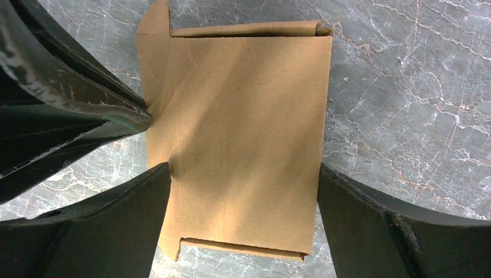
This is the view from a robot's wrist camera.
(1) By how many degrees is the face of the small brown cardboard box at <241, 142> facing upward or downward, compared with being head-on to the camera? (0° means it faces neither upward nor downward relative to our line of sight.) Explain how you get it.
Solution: Normal (right, down, forward): (-0.15, 0.21, -0.97)
Result: downward by 13 degrees
